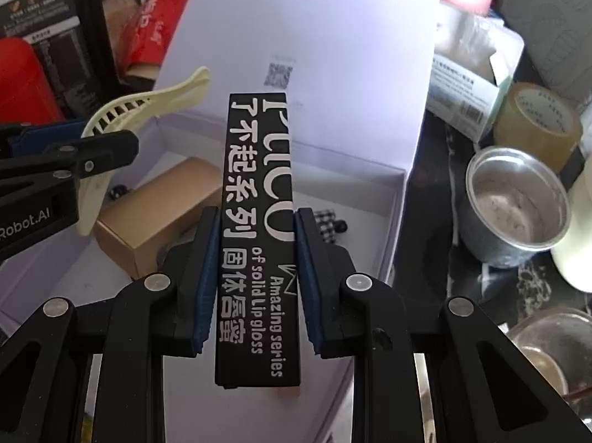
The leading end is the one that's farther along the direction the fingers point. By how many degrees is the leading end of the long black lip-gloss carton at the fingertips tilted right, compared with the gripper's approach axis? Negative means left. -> 0
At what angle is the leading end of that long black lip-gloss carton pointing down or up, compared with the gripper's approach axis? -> 33° up
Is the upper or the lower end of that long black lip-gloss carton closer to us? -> Lower
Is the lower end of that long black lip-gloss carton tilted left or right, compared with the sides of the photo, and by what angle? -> 0°
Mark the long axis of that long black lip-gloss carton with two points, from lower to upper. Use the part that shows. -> 256,389 and 258,91
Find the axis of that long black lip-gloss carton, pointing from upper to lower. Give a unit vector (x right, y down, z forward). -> [0.06, 0.90, -0.44]
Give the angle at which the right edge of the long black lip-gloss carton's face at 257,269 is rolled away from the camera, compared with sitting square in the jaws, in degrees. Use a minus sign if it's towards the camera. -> -1
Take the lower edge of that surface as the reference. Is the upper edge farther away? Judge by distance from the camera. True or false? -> True
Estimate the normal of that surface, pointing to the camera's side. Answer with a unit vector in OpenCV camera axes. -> [0.08, -0.44, -0.89]
